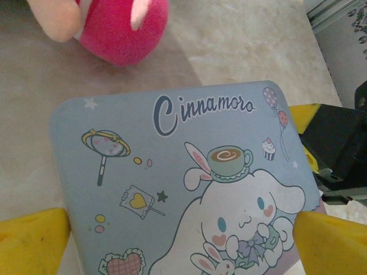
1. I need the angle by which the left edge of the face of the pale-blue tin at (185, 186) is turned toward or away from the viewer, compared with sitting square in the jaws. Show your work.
Normal (right, down, forward): x=0.52, y=-0.23, z=-0.82
Line between the fingertips: x=1.00, y=0.01, z=0.01
Result: toward the viewer by 30°
